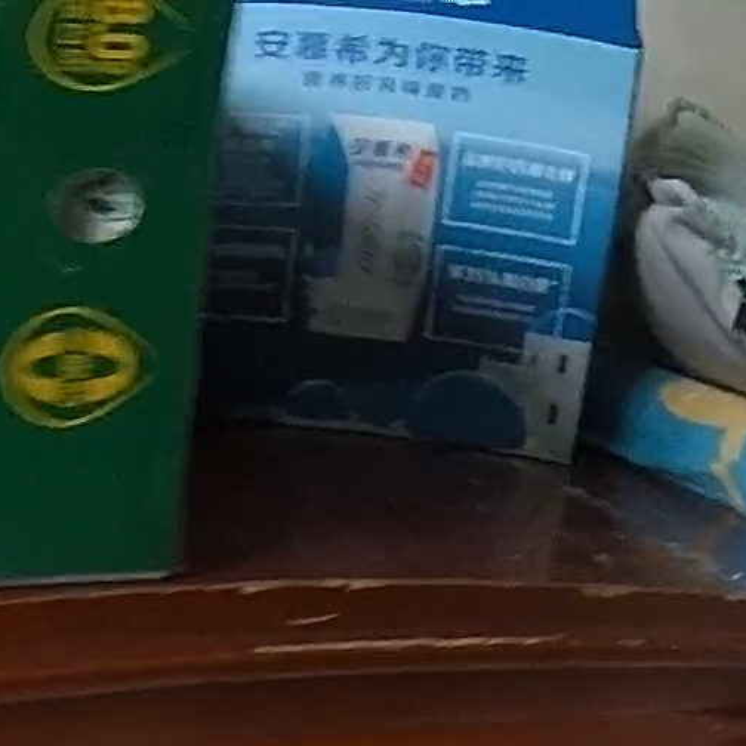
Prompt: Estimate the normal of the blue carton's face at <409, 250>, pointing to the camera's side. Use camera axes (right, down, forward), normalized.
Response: x=-0.03, y=0.10, z=-0.99

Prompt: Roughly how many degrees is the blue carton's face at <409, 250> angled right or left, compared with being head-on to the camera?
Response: 0°

